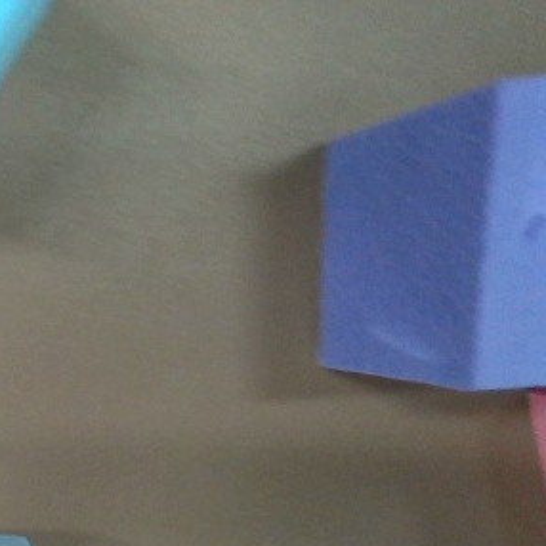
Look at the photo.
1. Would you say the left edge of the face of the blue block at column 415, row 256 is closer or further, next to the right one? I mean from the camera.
Further.
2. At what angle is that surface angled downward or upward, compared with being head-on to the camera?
0°.
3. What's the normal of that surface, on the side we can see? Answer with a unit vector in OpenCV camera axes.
(-0.89, 0.02, -0.46)
